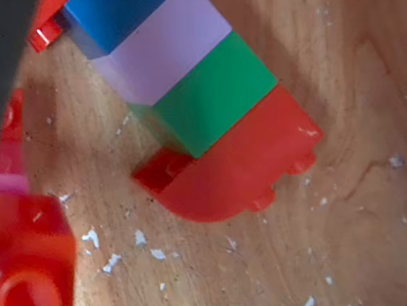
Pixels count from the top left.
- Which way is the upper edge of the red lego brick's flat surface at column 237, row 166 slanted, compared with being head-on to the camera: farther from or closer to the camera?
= Closer.
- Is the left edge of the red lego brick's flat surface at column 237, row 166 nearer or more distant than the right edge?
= Nearer.
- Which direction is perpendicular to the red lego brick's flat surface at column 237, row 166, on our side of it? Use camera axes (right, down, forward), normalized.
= x=0.37, y=0.12, z=-0.92
